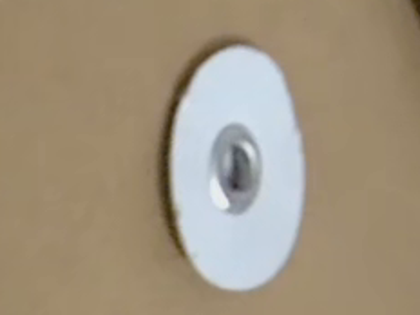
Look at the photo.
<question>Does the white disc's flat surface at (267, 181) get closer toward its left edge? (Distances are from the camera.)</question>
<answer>yep</answer>
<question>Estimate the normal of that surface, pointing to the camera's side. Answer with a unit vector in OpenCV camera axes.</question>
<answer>(0.86, 0.06, -0.50)</answer>
